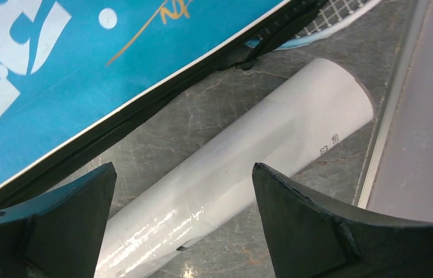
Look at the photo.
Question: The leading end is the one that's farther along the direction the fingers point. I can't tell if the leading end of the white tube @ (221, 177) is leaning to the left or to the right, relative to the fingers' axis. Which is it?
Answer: Right.

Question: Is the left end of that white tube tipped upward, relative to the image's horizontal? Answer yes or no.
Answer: No.

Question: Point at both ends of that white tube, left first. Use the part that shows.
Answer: (94, 275) and (351, 75)

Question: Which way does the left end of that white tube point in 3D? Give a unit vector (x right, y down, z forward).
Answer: (-0.78, 0.63, -0.01)

